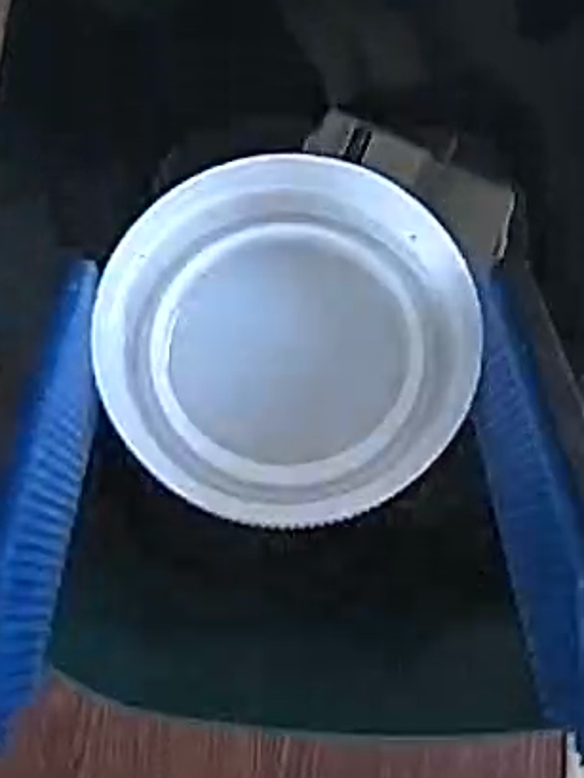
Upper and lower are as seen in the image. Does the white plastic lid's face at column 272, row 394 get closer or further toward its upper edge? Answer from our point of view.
Further
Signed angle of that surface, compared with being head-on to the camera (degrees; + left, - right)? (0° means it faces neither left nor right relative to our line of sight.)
-5
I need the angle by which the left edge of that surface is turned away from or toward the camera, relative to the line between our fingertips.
5 degrees toward the camera
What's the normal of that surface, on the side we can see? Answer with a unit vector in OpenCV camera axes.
(0.10, -0.32, -0.94)
